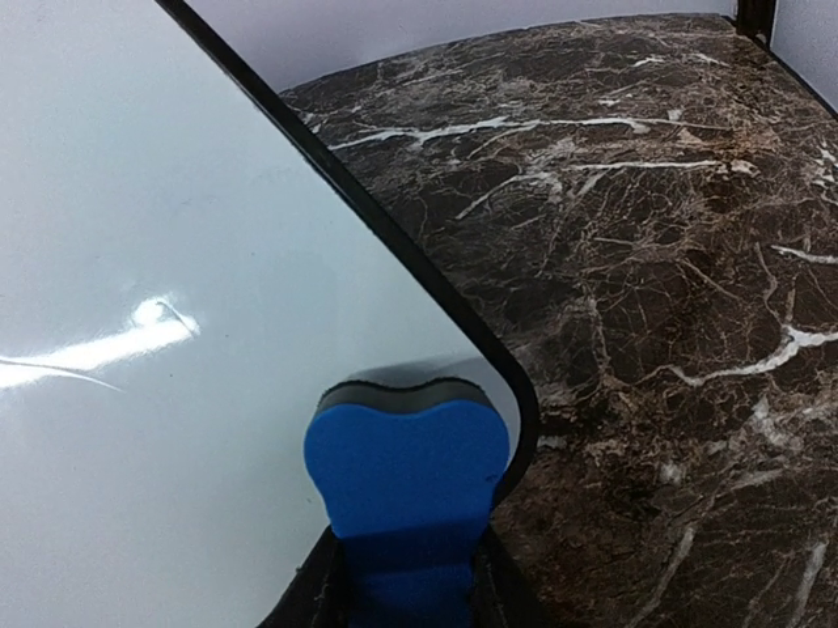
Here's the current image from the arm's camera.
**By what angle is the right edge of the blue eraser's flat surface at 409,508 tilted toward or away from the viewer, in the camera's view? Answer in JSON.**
{"direction": "away", "degrees": 3}

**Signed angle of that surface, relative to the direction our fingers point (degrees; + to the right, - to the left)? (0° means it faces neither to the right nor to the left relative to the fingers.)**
3

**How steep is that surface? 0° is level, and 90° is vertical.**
42°

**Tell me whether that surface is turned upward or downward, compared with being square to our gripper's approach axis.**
up

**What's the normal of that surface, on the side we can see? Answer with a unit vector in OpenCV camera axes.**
(0.06, 0.06, -1.00)

